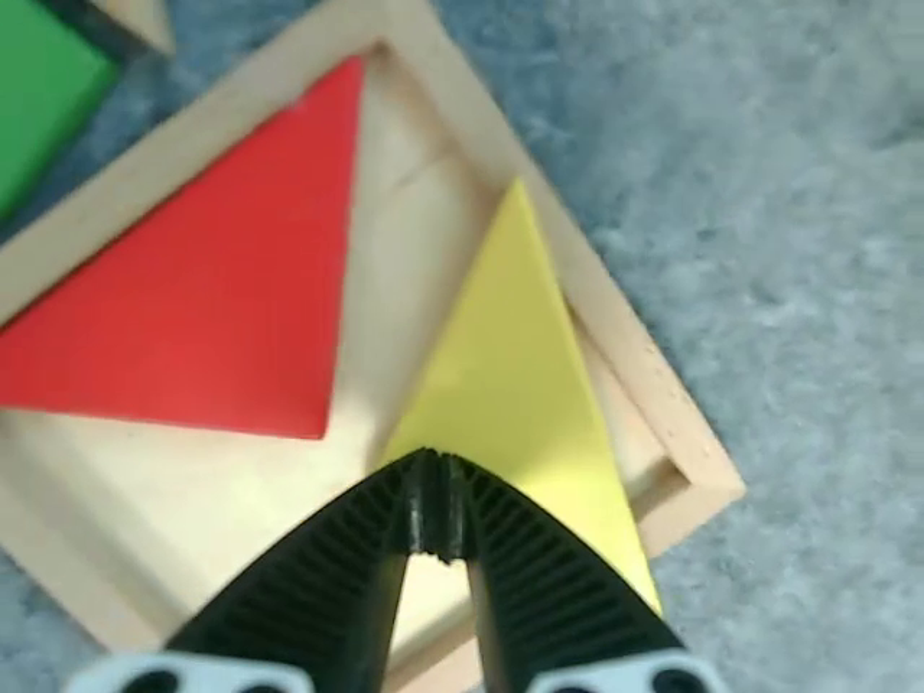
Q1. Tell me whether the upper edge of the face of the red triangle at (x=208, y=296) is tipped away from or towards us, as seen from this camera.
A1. Towards

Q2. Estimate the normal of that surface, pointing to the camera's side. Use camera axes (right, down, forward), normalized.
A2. [0.06, 0.21, -0.97]

